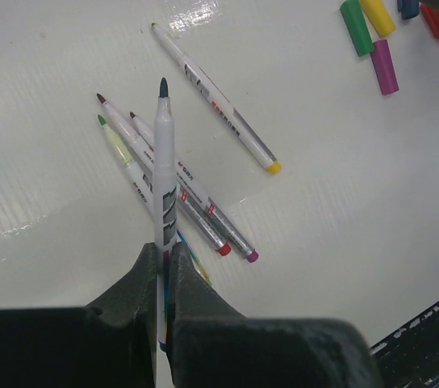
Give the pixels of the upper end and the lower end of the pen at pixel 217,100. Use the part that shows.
152,23 and 277,172
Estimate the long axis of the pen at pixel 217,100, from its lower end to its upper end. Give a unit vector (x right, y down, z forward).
[-0.64, -0.72, -0.25]
